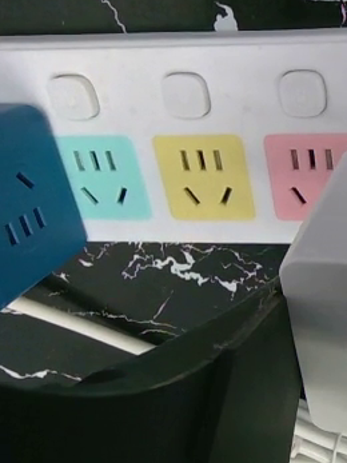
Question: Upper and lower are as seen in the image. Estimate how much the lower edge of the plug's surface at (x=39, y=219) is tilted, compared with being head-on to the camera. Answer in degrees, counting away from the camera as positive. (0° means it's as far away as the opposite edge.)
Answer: 1

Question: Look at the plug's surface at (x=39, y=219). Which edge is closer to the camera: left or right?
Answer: Left

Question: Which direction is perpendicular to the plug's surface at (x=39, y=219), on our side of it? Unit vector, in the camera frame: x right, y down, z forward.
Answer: x=0.85, y=0.02, z=-0.52

